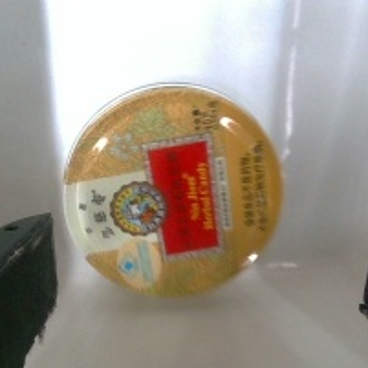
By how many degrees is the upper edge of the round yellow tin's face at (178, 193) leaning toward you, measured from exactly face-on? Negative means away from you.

16

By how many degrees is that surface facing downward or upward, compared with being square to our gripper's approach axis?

2 degrees down

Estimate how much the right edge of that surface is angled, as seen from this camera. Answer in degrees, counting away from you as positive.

5

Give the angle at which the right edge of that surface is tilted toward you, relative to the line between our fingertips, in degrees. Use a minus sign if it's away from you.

-4

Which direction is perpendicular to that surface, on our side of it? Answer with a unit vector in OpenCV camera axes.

x=0.10, y=0.26, z=-0.96

